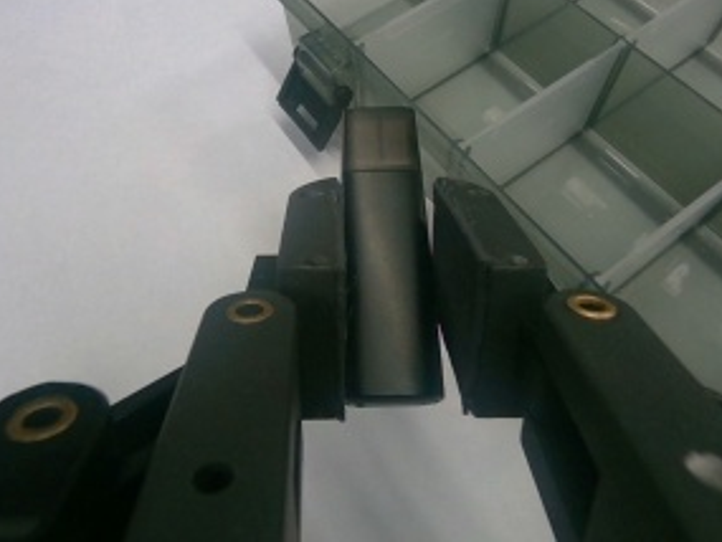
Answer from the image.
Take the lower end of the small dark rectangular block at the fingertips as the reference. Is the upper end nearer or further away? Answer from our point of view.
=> Further away
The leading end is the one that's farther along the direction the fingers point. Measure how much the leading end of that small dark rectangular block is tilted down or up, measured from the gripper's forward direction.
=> Up by 41°
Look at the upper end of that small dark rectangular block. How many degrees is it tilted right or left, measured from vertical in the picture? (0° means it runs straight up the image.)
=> Left by 3°
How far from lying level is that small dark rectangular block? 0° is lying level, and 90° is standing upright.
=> 5°
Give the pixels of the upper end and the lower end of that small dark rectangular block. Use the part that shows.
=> column 380, row 105 and column 398, row 404
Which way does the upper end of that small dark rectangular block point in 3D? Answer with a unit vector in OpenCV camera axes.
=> [-0.03, -0.89, 0.46]
